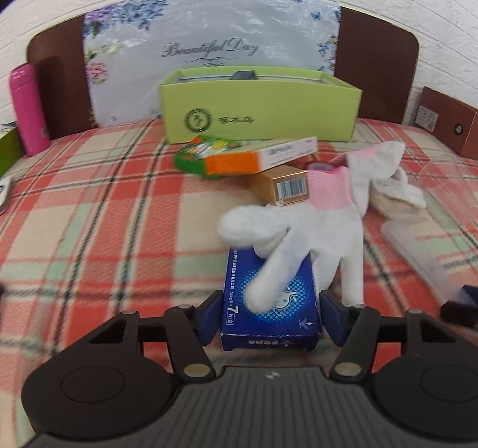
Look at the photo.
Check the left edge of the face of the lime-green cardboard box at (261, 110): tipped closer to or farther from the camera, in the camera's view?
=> Closer to the camera
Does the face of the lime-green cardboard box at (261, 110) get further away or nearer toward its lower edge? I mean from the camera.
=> Further away
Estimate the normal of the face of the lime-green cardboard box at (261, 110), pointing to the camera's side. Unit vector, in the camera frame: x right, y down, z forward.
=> [0.10, 0.70, -0.71]
